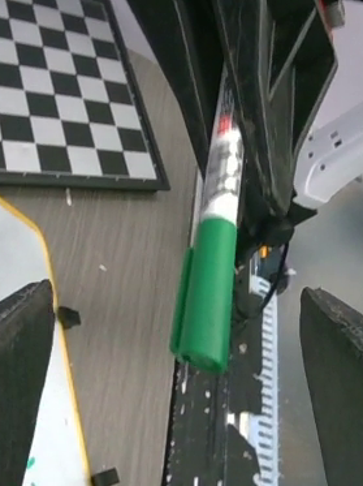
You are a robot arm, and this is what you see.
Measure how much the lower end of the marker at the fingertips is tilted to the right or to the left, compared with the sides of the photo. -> 8 degrees left
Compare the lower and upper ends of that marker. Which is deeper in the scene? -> Upper
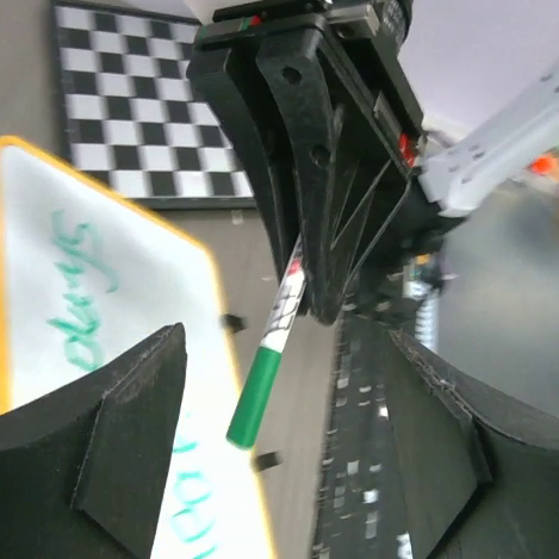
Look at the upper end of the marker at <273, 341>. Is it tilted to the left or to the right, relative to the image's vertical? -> Right
